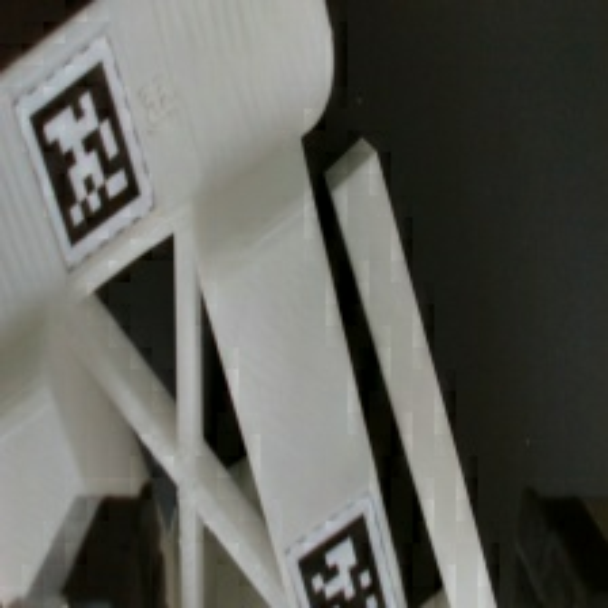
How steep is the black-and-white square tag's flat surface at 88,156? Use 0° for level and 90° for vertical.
3°
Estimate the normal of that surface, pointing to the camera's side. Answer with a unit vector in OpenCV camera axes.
[0.06, 0.27, -0.96]
